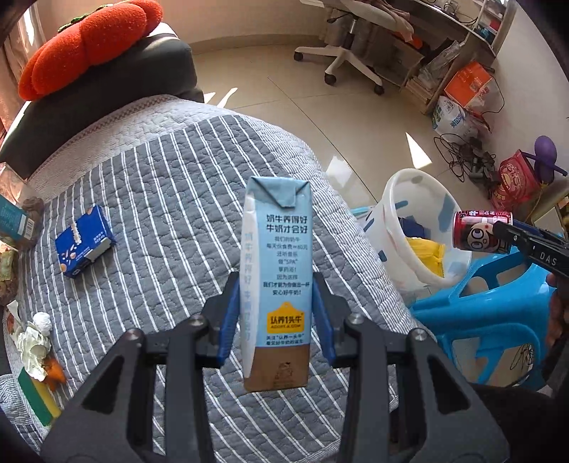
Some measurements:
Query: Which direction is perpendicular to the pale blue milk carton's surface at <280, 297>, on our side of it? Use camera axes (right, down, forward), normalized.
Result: [0.21, -0.20, -0.96]
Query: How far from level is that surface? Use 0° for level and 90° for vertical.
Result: 12°
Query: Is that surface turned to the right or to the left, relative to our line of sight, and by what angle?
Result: right by 11°
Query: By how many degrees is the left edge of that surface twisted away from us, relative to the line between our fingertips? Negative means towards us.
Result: -9
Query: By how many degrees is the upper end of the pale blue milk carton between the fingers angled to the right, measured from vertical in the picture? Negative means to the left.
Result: 1
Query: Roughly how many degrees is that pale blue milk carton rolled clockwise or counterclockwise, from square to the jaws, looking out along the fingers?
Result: CW by 1°
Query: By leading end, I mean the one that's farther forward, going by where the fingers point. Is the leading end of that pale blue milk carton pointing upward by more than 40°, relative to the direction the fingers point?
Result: yes
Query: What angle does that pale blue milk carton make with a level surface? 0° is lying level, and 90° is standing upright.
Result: 11°
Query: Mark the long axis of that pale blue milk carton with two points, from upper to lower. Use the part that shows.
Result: <278, 176> and <273, 393>
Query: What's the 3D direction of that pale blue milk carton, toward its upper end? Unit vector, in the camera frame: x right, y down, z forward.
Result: [0.01, -0.98, 0.21]
